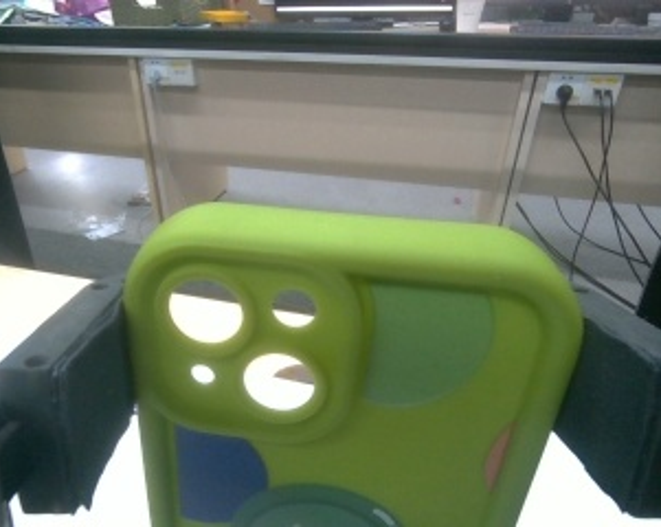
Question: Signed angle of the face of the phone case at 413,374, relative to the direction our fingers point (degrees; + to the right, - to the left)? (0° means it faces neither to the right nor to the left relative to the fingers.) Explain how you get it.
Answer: Normal (right, down, forward): (-0.01, 0.30, -0.95)
Fingers: (-0.09, -0.31, 0.95)
Result: -6

